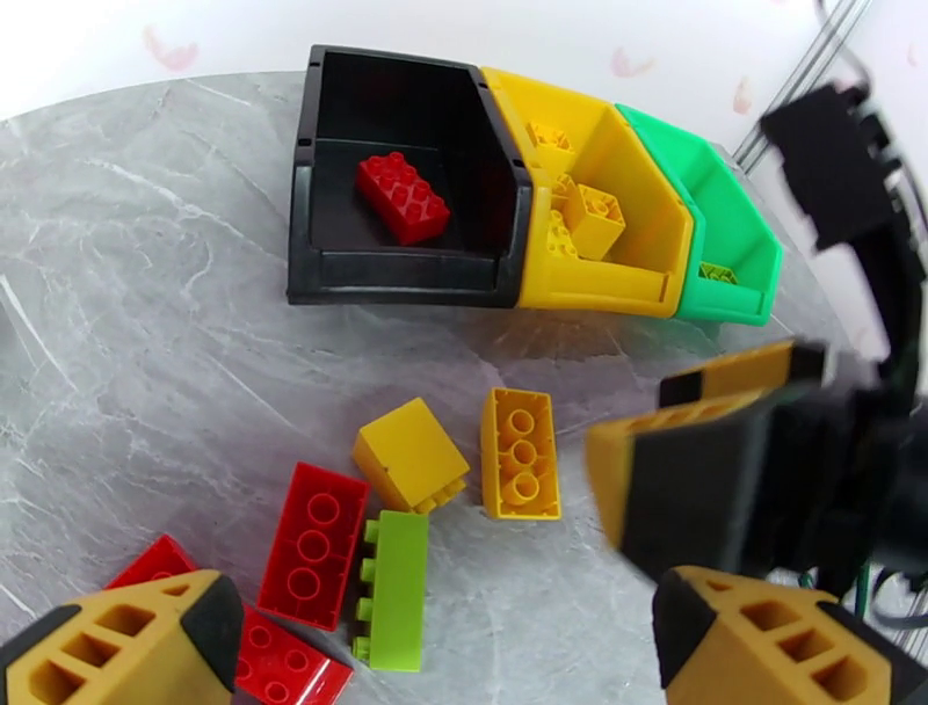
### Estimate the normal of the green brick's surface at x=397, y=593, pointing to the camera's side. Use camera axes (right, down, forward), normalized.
(0.30, -0.50, -0.81)

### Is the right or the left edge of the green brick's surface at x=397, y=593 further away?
the right edge

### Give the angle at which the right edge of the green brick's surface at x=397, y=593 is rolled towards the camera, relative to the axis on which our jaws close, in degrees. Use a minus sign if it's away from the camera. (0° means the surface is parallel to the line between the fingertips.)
-16

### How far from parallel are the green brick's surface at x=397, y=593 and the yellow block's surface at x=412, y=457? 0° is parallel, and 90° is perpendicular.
1 degree

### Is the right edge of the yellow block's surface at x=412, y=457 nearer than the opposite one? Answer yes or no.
no

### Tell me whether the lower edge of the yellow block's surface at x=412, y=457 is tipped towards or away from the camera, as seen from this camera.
towards the camera

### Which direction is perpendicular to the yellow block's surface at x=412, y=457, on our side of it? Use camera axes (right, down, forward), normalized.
(0.31, -0.50, -0.80)

